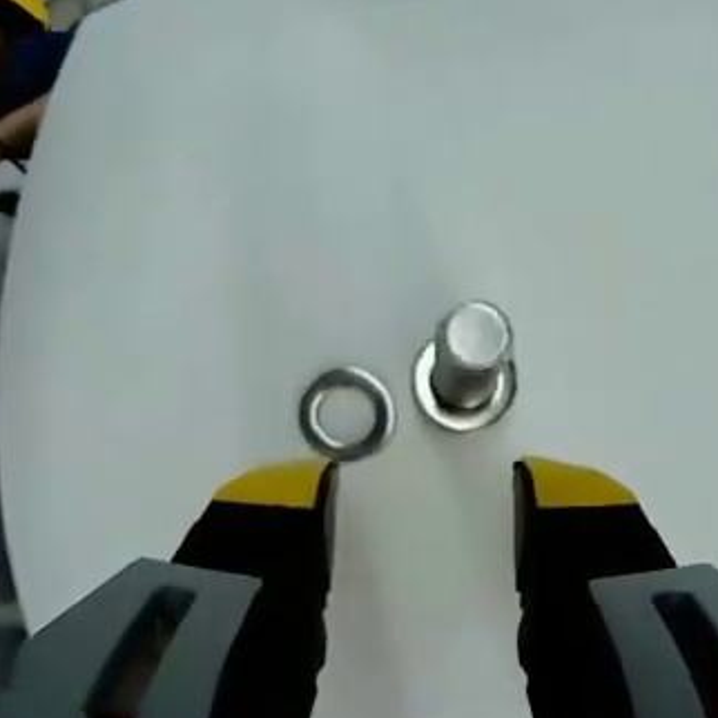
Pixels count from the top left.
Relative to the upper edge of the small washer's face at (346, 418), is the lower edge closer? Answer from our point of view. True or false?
true
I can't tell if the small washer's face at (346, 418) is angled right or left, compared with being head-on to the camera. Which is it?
left
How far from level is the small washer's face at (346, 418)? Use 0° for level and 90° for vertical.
0 deg
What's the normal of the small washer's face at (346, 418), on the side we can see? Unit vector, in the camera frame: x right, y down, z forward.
x=-0.15, y=-0.26, z=-0.95
